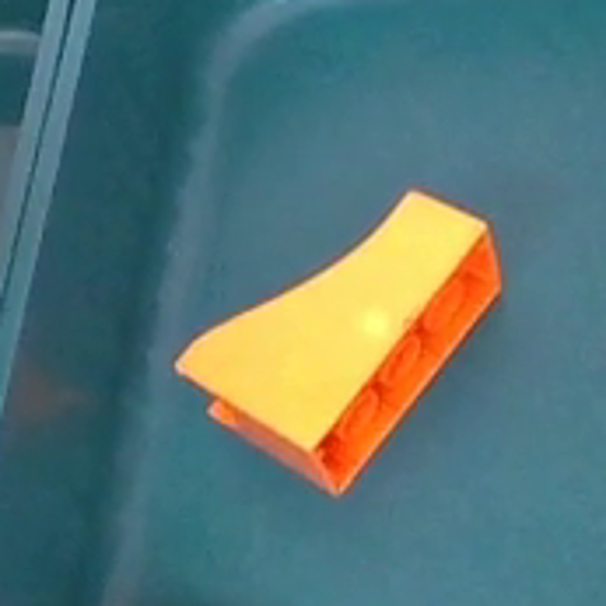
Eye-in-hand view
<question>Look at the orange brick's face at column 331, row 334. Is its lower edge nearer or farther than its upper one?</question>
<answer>nearer</answer>
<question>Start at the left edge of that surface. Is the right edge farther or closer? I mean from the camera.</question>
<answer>closer</answer>
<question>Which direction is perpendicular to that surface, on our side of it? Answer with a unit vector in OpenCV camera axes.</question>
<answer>[-0.20, -0.45, -0.87]</answer>
